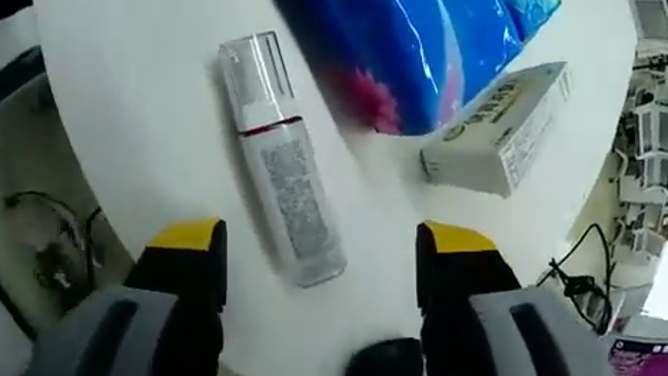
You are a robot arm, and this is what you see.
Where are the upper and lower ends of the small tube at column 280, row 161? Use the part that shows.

column 246, row 37 and column 320, row 283

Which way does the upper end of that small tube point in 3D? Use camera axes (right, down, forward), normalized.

(-0.25, -0.91, -0.32)

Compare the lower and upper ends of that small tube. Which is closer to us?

Upper.

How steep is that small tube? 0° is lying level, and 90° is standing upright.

0°.

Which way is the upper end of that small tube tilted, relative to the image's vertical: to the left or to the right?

Left.

